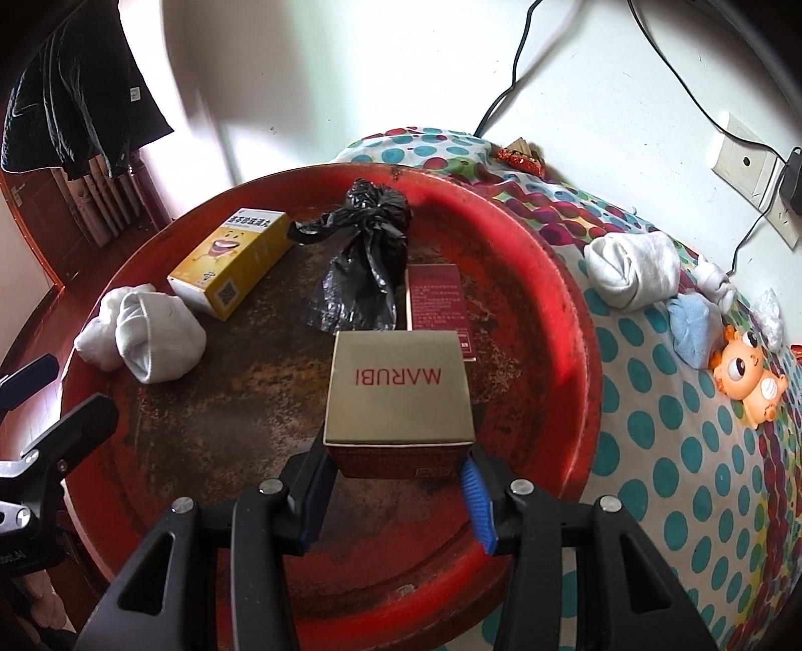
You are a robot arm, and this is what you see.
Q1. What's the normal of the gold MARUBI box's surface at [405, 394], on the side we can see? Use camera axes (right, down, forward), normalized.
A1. (0.00, -0.62, -0.78)

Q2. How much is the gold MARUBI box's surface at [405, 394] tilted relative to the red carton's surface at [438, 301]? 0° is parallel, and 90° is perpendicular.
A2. 1°

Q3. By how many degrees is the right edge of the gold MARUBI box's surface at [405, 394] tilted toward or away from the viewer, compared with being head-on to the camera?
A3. away by 1°

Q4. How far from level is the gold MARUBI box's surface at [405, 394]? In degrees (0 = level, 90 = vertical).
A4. 0°

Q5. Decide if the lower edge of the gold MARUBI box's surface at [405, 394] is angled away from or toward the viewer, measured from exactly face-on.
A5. toward

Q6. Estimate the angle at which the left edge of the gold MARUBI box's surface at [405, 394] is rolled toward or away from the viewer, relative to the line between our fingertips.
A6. away by 1°

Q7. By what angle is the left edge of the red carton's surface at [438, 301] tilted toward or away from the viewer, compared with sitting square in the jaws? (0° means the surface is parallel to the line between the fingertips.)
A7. away by 2°

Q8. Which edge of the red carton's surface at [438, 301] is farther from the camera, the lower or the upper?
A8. upper

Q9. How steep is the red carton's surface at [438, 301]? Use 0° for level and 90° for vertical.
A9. 1°

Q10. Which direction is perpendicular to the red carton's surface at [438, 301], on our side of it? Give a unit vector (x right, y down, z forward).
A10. (-0.02, -0.63, -0.78)

